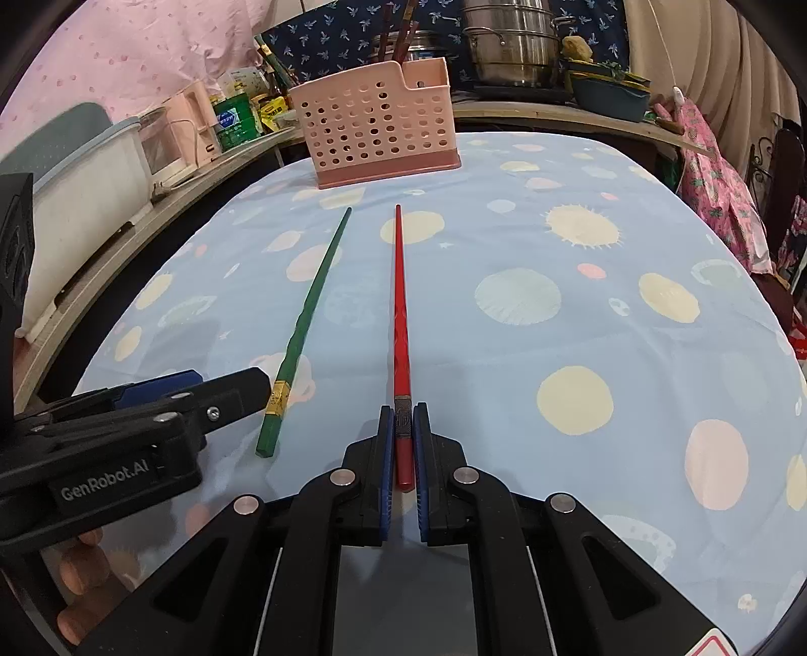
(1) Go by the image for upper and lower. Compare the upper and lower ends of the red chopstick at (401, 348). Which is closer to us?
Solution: Lower.
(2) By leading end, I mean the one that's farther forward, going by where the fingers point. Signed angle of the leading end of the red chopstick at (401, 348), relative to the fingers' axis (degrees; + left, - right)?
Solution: 2
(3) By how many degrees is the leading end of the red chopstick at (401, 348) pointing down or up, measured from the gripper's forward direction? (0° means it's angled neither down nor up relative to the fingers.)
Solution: 32° up.
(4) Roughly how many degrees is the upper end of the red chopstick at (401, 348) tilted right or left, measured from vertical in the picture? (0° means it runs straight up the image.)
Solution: 1° left.
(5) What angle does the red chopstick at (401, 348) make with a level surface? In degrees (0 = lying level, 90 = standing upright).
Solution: 1°.
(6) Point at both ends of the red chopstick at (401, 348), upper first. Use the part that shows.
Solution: (397, 205) and (405, 491)
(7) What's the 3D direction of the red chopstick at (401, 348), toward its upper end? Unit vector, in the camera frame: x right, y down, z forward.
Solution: (-0.02, -0.70, 0.71)
